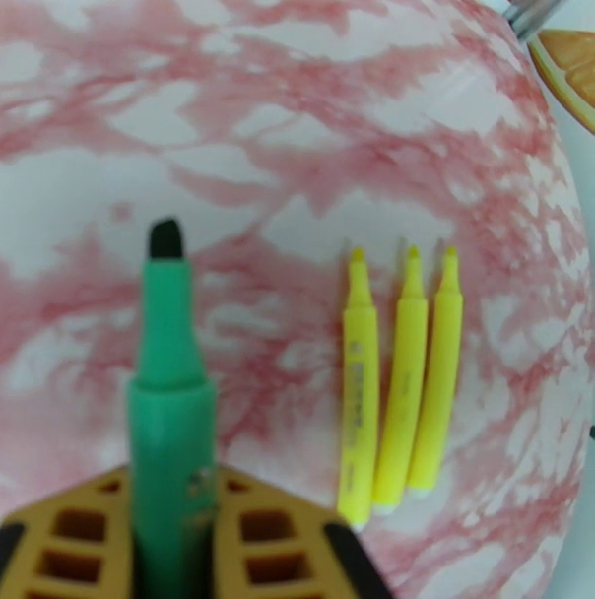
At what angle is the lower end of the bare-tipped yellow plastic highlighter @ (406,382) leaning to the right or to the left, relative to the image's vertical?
7° left
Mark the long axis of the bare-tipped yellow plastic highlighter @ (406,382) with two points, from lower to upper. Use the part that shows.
(382,512) and (412,247)
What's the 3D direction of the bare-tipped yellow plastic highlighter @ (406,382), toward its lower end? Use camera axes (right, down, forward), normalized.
(-0.09, 0.98, -0.20)
